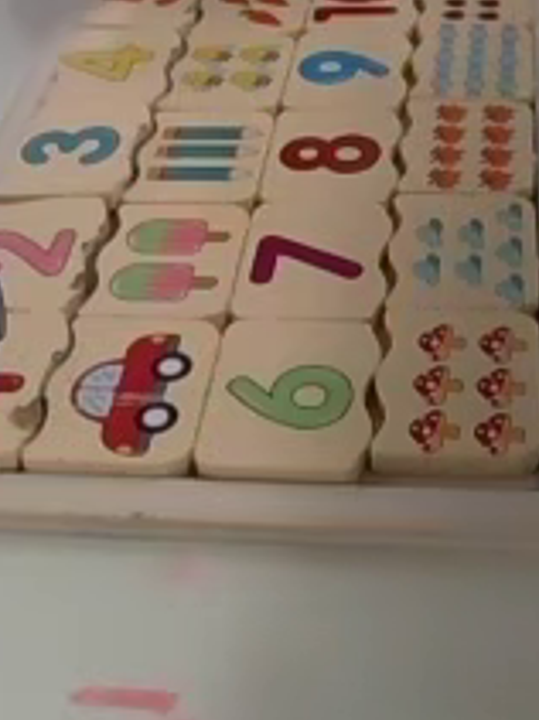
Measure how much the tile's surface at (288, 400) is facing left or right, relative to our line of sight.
6 degrees left

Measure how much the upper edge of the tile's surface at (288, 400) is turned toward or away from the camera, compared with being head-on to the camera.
45 degrees away

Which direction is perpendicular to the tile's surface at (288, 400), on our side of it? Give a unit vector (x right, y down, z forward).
[-0.08, -0.72, -0.69]

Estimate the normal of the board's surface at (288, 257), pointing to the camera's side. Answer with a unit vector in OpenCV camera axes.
[-0.08, -0.74, -0.67]

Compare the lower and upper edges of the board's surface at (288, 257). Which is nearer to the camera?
Lower

